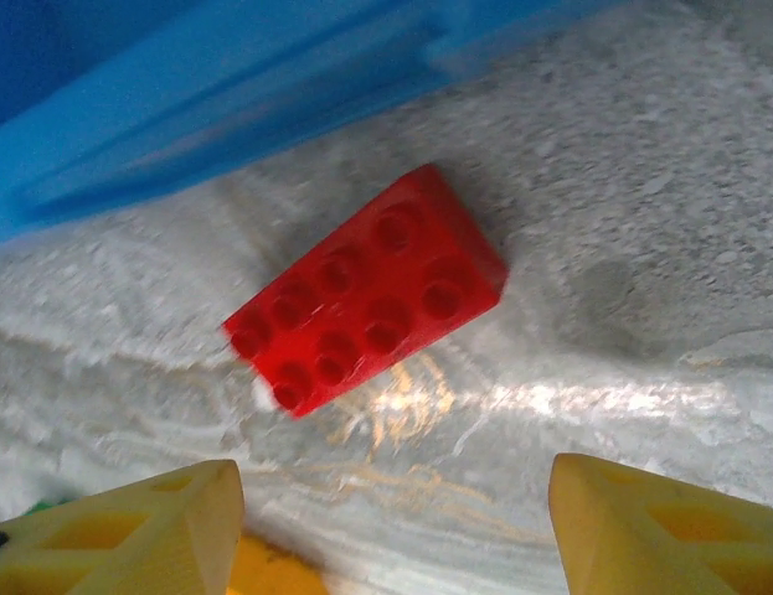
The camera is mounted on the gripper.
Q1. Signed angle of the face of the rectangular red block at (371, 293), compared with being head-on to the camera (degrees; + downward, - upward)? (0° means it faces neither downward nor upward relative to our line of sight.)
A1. 18

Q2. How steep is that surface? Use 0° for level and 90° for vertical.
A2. 4 degrees

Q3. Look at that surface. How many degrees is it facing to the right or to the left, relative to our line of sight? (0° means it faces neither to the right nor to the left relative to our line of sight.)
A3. 22 degrees to the left

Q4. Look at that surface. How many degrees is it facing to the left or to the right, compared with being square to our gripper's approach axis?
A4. 19 degrees to the left

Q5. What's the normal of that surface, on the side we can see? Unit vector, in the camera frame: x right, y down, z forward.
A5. [-0.33, 0.29, -0.90]

